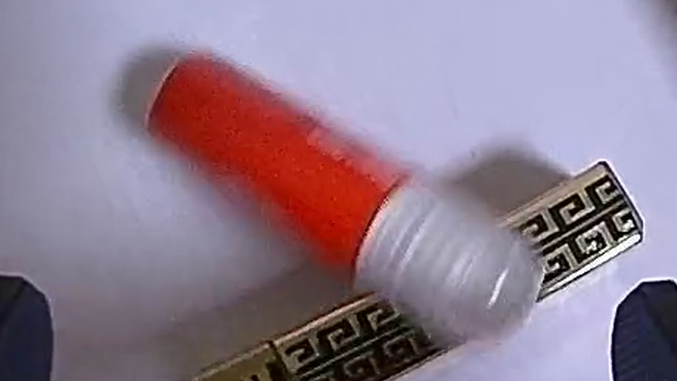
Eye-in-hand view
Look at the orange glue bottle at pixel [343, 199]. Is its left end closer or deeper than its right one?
deeper
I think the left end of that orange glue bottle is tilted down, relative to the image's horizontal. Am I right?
no
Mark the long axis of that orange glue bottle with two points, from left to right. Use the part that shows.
[162, 78] and [527, 316]
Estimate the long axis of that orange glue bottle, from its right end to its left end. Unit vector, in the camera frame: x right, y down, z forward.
(-0.79, -0.51, 0.35)
